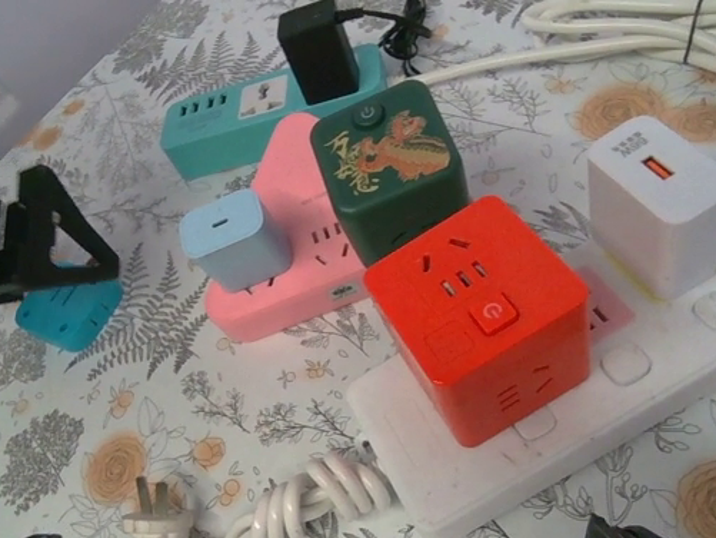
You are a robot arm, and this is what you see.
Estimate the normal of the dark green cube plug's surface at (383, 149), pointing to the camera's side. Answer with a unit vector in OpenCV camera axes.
(-0.26, -0.44, -0.86)

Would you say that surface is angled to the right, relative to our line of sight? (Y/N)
N

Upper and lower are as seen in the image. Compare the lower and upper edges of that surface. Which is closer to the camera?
Lower

